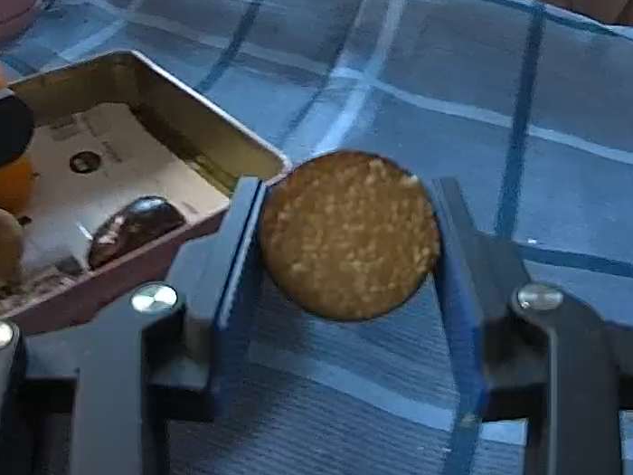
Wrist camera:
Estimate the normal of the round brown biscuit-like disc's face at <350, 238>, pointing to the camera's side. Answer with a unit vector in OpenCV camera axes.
x=-0.09, y=-0.30, z=-0.95
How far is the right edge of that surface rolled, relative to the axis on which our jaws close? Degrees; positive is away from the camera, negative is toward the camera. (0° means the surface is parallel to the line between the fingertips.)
-3
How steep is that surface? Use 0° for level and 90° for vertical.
27 deg
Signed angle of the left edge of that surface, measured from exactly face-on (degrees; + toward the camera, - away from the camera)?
-2
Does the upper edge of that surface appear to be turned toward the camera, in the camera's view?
no
